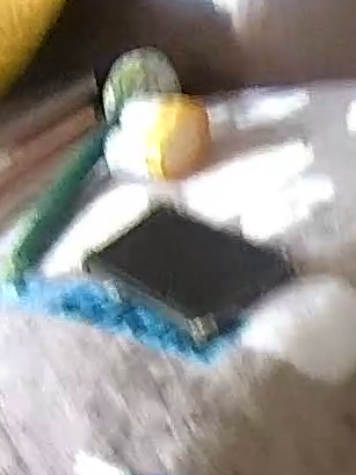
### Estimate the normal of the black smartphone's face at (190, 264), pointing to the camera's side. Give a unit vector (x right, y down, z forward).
(-0.30, -0.85, -0.43)

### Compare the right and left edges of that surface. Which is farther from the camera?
left

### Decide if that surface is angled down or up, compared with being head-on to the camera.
up

